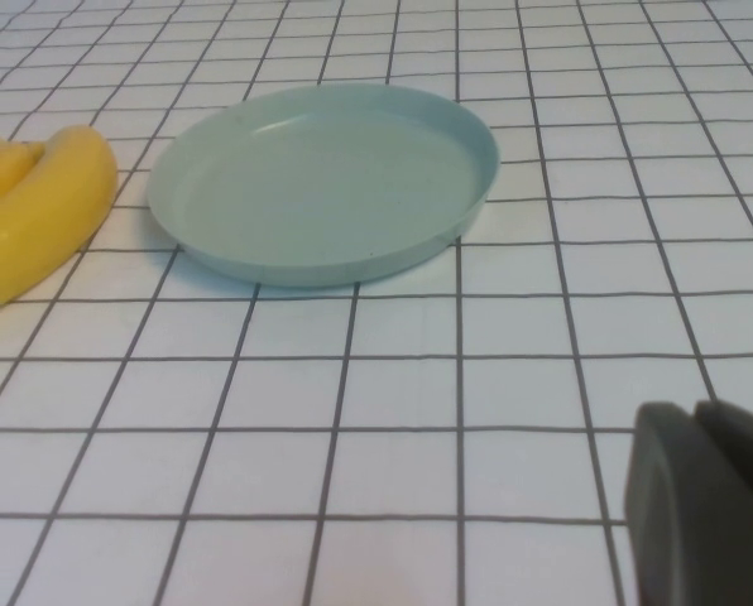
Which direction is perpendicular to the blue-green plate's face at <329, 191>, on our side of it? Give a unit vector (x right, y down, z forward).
(-0.08, -0.75, -0.66)
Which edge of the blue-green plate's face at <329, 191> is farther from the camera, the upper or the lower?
Upper
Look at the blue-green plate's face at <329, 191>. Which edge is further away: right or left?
Left
